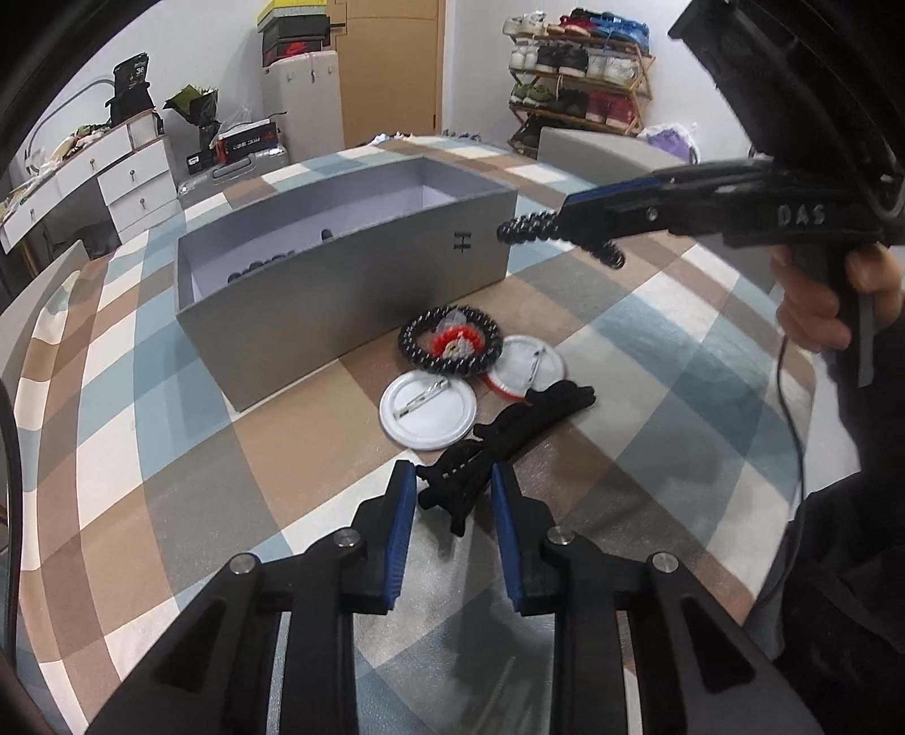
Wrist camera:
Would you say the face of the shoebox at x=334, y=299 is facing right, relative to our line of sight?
yes
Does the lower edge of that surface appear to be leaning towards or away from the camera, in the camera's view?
away from the camera
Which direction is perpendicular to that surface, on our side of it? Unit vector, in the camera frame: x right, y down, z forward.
x=0.62, y=0.59, z=-0.51
